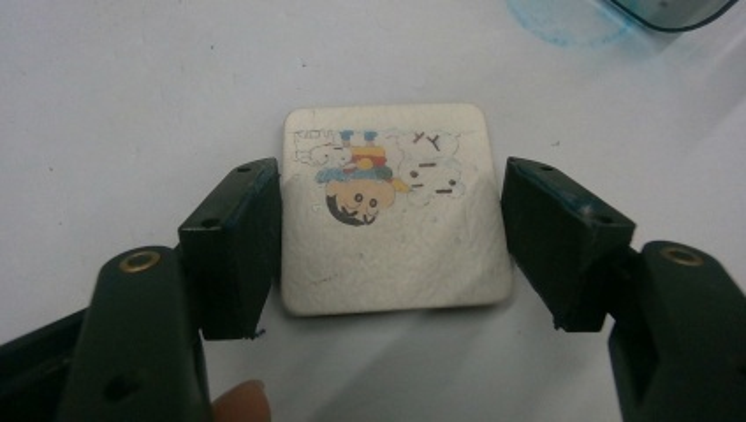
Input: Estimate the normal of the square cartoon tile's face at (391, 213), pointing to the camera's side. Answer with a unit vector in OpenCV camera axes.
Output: x=0.03, y=-0.30, z=-0.95
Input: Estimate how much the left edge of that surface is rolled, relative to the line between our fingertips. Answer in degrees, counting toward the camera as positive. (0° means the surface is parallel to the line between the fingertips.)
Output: 2
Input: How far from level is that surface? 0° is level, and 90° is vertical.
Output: 1 deg
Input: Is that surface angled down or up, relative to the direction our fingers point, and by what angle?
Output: Up by 35 deg
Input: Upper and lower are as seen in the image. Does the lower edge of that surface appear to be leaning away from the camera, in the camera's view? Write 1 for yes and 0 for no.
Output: 0
